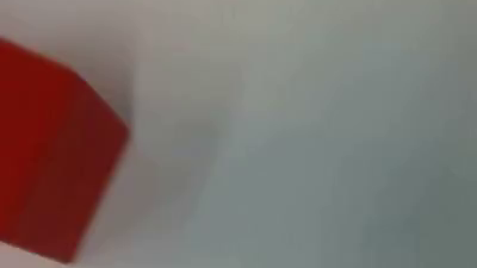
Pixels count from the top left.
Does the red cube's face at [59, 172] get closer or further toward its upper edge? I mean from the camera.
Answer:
Closer
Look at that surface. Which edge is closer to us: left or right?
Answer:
Left
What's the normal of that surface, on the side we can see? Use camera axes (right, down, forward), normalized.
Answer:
x=0.89, y=0.39, z=-0.22
